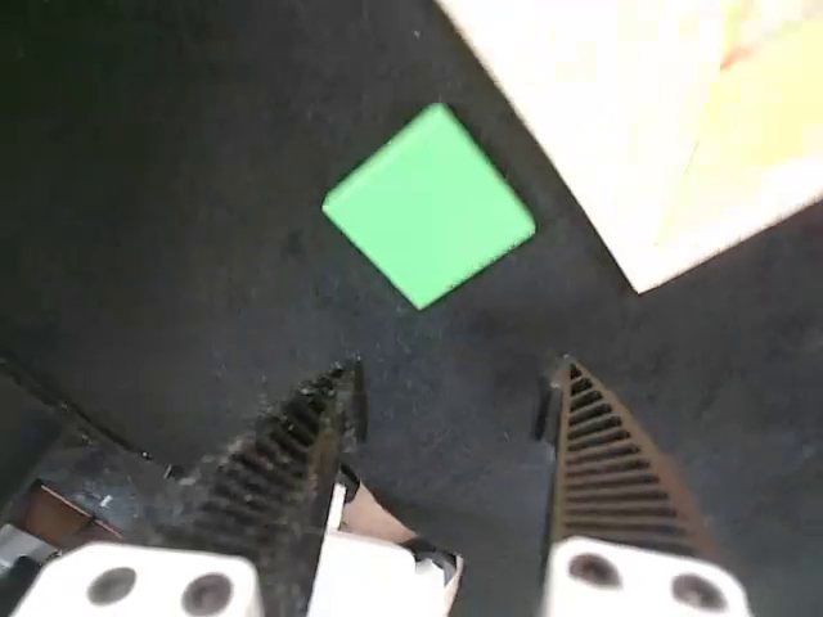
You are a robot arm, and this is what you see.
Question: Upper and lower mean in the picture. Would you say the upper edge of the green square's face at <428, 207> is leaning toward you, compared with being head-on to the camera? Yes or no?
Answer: yes

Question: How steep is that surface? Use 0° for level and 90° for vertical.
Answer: 4 degrees

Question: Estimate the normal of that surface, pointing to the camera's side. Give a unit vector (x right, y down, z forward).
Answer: x=0.02, y=0.49, z=-0.87

